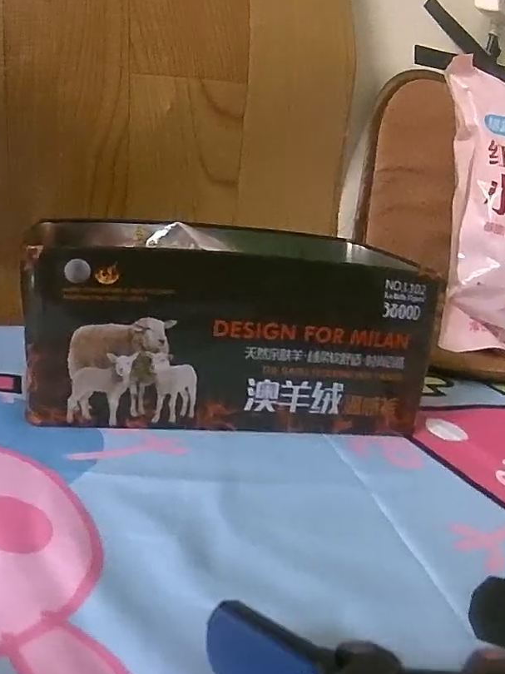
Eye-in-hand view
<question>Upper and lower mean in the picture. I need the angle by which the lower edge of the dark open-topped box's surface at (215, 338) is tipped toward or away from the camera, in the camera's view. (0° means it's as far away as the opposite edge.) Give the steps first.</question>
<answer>Normal (right, down, forward): x=0.25, y=0.27, z=-0.93
Result: Away by 16°.</answer>
